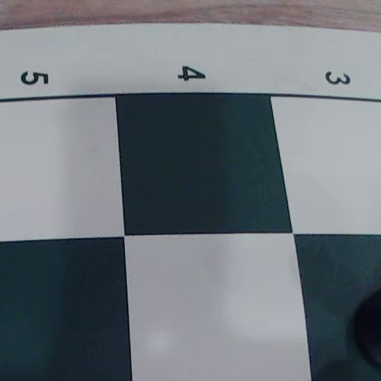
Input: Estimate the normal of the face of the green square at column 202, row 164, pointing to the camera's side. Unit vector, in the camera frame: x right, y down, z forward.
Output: (0.12, -0.47, -0.87)
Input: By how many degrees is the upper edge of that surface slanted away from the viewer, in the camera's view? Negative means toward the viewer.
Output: 30
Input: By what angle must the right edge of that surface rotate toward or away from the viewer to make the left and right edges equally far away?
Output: Turn it toward the viewer by 9°
